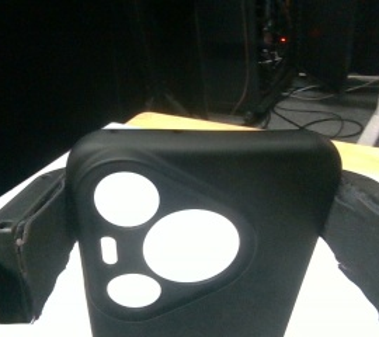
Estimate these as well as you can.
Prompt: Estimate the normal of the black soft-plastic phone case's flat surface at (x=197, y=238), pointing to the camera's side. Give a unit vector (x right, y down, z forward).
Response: x=0.10, y=0.37, z=-0.92

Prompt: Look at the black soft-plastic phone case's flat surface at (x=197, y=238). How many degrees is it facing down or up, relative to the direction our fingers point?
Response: 4 deg down

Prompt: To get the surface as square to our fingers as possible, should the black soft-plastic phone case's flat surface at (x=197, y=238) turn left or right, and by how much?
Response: turn it 2 deg left

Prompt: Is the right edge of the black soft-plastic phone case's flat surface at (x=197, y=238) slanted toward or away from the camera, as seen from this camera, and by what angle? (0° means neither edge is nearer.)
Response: 8 deg away

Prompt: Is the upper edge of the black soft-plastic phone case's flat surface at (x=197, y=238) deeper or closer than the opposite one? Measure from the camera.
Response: closer

